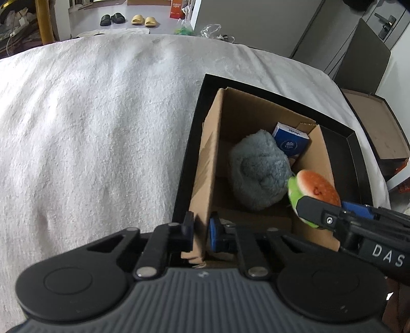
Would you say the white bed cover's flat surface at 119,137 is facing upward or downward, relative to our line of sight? Upward
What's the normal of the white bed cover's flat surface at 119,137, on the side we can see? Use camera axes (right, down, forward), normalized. (0.20, -0.49, -0.85)
